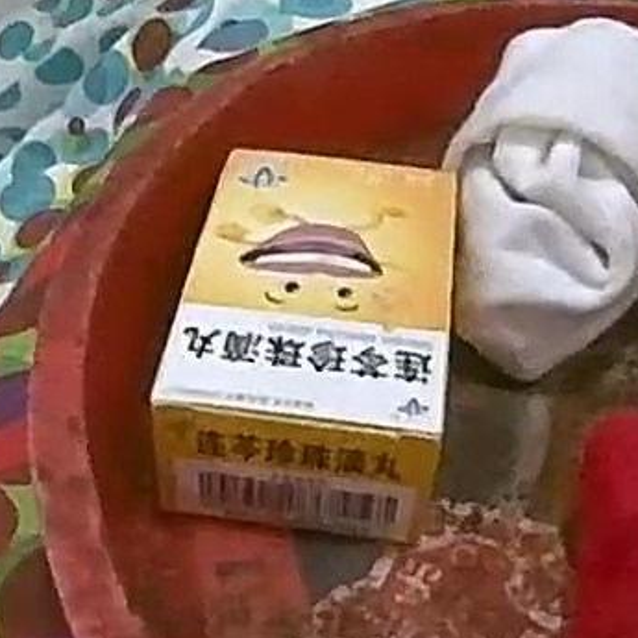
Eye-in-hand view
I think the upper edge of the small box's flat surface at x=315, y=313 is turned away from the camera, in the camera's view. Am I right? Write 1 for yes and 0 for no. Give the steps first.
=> Normal (right, down, forward): [0.05, -0.77, -0.64]
Result: 1
